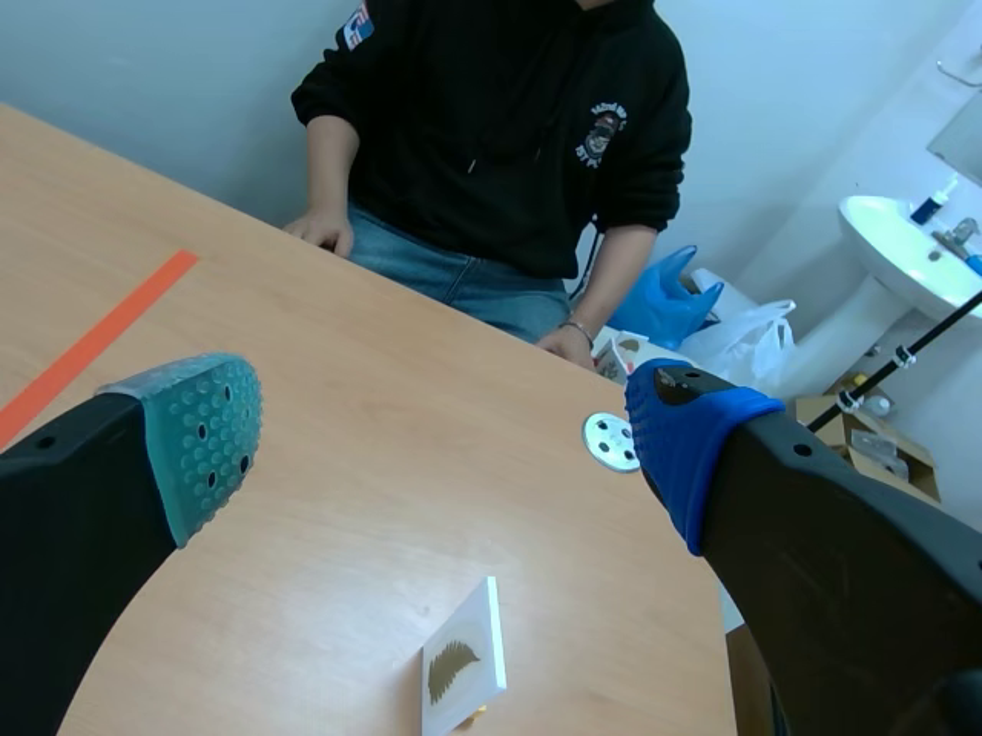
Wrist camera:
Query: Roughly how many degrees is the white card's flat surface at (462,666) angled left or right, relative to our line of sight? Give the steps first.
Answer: Normal (right, down, forward): [-0.88, -0.24, -0.40]
Result: 65 degrees left
